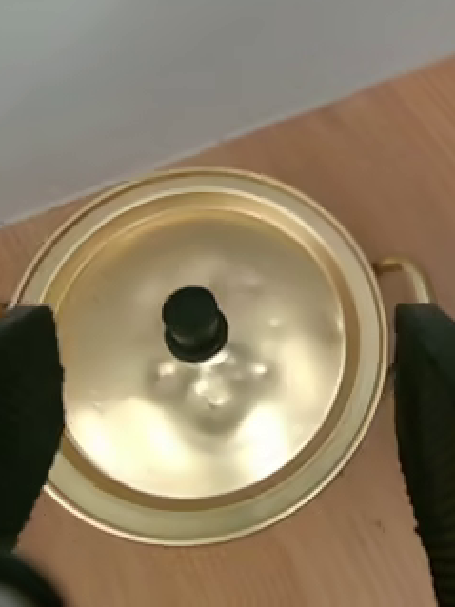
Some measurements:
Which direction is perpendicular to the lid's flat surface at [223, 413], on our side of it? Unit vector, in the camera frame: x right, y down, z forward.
(-0.07, -0.34, -0.94)

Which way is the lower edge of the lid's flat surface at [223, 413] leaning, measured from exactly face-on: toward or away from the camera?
toward

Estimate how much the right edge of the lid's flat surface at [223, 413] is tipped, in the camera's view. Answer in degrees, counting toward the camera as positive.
5

